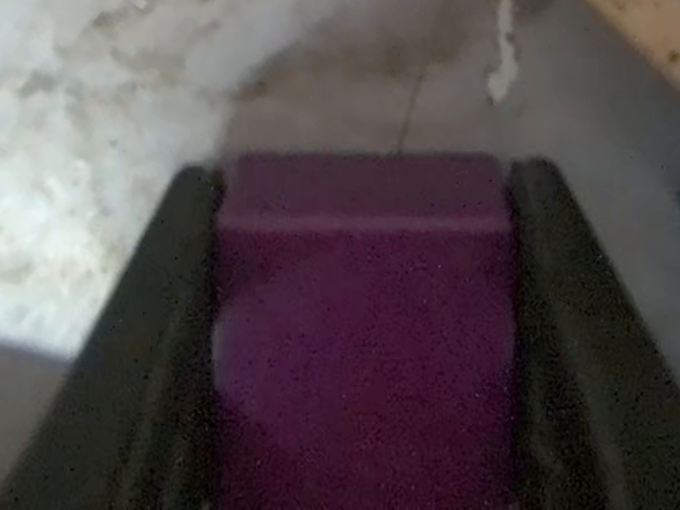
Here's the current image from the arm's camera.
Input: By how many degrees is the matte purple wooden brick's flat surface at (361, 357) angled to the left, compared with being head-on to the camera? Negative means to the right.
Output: 1
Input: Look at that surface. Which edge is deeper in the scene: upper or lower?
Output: Lower.
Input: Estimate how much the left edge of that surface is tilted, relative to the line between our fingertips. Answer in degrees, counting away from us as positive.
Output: 1
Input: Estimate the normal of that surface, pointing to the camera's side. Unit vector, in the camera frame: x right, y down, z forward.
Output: x=-0.04, y=0.44, z=-0.90
